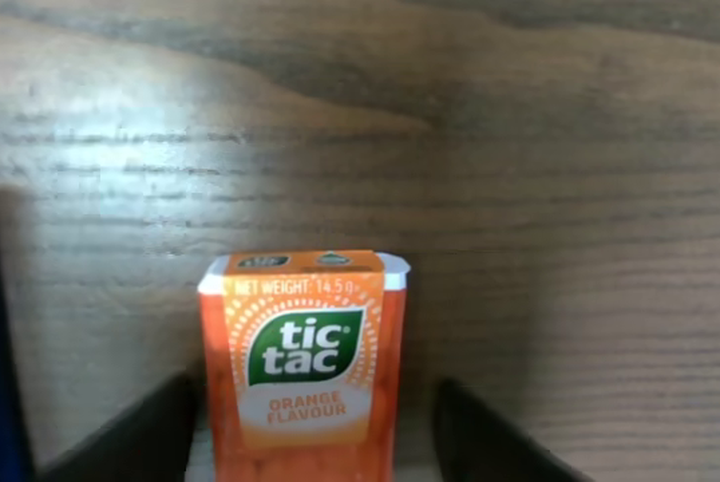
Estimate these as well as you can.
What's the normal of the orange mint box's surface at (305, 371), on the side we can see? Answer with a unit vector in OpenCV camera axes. x=0.20, y=0.18, z=-0.96
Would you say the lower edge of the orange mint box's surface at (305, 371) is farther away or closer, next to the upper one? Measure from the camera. Farther away
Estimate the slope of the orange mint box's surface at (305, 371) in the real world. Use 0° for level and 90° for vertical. 2 deg
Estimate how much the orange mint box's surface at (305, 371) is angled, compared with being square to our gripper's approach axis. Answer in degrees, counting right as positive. 9
